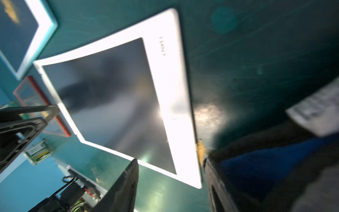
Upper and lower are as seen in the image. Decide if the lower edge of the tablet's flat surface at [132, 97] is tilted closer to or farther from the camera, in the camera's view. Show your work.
Normal (right, down, forward): (-0.44, 0.47, -0.76)
Result: farther
